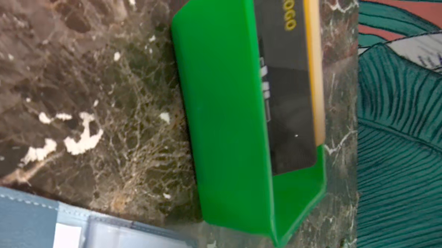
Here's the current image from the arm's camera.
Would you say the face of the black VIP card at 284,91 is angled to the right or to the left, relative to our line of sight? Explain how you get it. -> Normal (right, down, forward): [0.35, -0.03, -0.94]
Result: Right.
